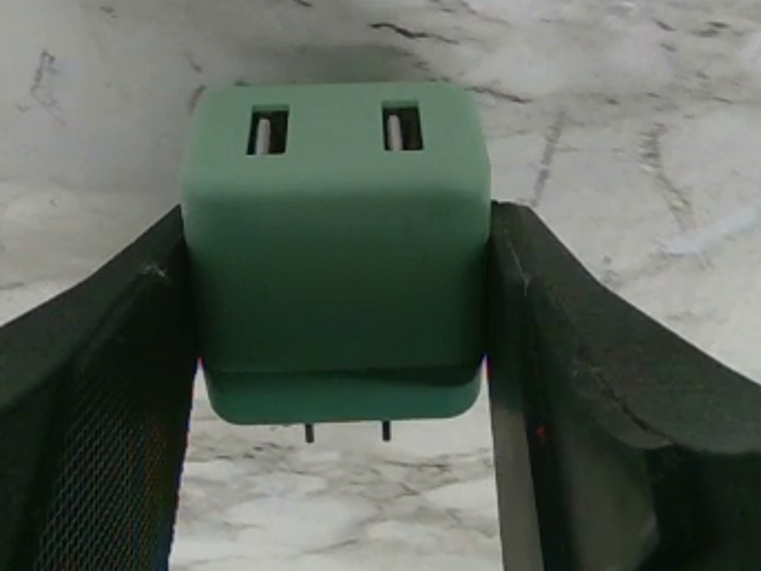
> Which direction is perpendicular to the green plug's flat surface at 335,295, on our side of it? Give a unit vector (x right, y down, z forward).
(0.00, 0.59, -0.81)
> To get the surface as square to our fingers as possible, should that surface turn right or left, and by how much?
0°.
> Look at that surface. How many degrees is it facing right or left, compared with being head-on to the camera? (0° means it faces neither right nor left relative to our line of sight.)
3° left.
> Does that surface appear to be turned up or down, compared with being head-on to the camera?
Down.
